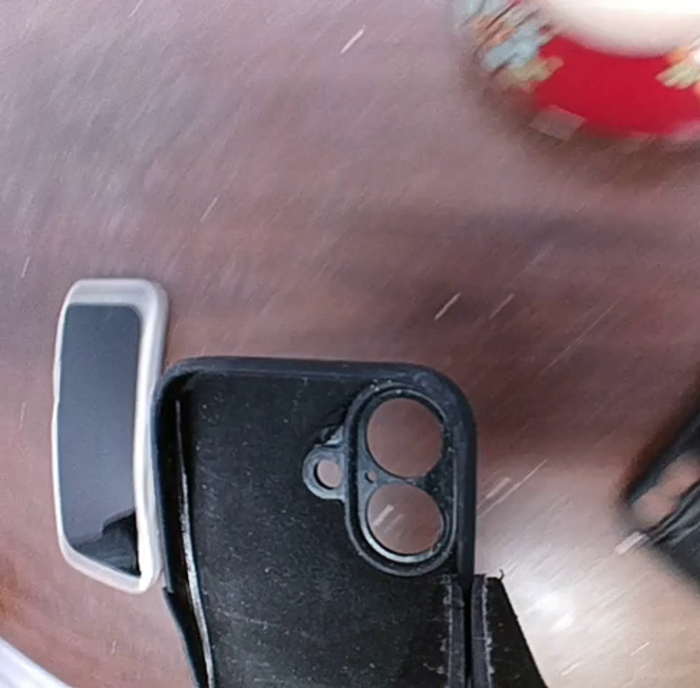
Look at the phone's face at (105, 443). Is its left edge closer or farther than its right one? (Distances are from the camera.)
Farther.

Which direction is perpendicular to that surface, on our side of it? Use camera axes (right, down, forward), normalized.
[-0.33, -0.08, -0.94]

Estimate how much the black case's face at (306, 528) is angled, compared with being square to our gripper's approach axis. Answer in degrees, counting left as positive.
4

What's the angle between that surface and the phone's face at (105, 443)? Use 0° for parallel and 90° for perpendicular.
4°.

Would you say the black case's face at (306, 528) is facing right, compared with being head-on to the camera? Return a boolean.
False

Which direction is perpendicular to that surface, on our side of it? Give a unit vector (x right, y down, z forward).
[-0.31, -0.02, -0.95]

